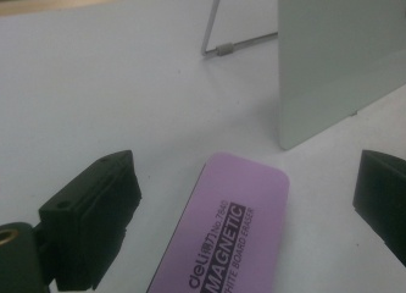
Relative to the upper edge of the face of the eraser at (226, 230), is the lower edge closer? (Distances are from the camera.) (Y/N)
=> Y
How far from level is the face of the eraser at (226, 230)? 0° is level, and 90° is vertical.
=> 1°
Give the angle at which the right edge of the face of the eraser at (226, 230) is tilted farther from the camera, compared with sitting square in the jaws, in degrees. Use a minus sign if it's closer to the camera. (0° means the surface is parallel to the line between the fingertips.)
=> 6
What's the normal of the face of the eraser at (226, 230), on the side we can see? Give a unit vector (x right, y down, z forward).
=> (0.06, -0.64, -0.77)
